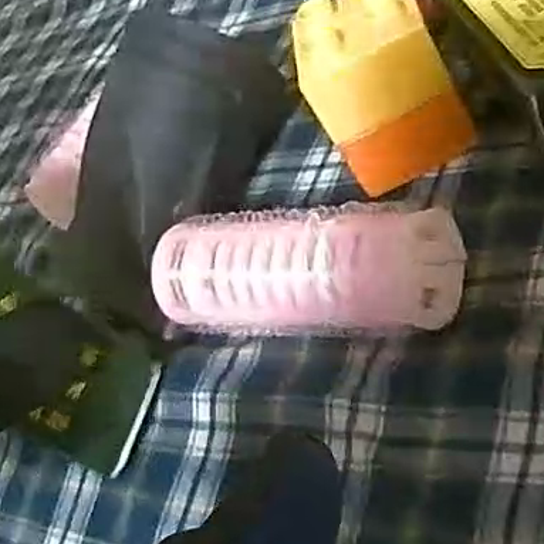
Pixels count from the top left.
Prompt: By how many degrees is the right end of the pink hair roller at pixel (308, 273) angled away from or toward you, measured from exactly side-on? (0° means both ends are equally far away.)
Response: toward by 37 degrees

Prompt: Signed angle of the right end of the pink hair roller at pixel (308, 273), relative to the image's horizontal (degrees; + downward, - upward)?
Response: -4

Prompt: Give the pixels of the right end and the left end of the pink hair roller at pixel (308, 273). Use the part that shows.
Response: (465, 262) and (152, 283)

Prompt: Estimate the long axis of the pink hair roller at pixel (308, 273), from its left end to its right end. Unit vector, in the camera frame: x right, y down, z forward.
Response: (0.78, -0.06, -0.62)

